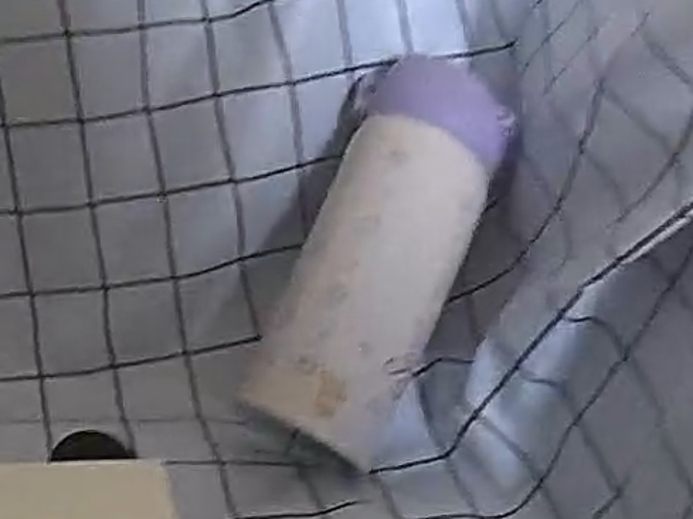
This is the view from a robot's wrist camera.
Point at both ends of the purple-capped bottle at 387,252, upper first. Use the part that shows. 465,65 and 301,440
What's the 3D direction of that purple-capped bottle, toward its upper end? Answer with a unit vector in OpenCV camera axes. x=0.41, y=-0.84, z=0.35
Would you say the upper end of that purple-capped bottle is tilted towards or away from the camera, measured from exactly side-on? away from the camera
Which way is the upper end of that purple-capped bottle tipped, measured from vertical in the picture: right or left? right
